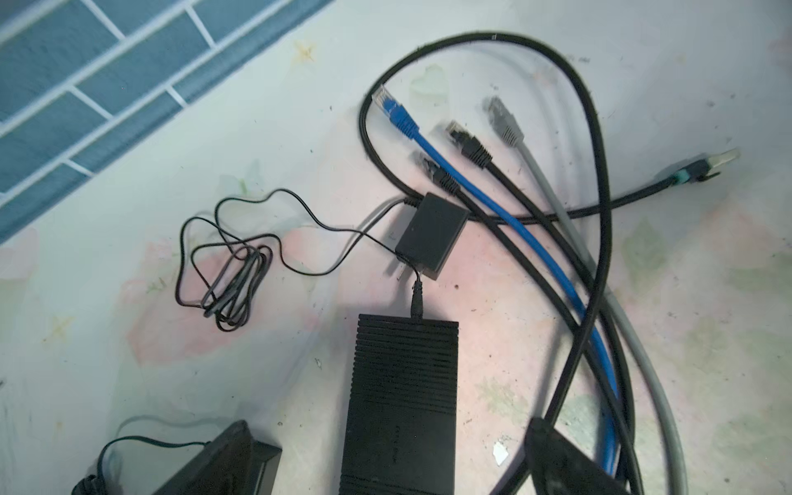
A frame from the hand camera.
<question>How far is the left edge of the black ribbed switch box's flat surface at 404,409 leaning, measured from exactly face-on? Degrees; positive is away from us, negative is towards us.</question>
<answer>7</answer>
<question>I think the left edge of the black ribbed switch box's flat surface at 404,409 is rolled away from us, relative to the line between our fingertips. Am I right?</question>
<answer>Yes</answer>
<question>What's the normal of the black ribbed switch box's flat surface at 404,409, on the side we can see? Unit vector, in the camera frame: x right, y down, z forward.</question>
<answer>(-0.16, -0.35, -0.92)</answer>
